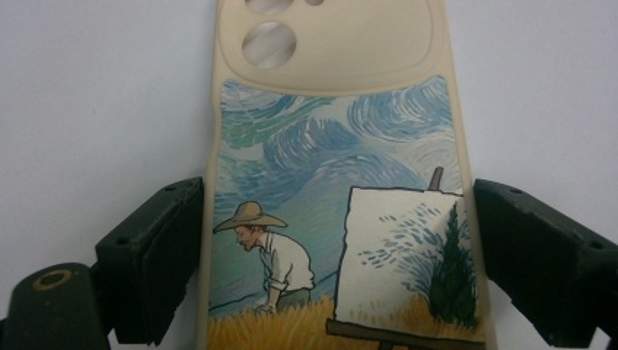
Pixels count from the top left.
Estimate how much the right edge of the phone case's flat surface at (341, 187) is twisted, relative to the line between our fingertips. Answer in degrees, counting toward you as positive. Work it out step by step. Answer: Normal (right, down, forward): x=-0.02, y=-0.28, z=-0.96
Line between the fingertips: x=1.00, y=0.00, z=0.00
Result: 1
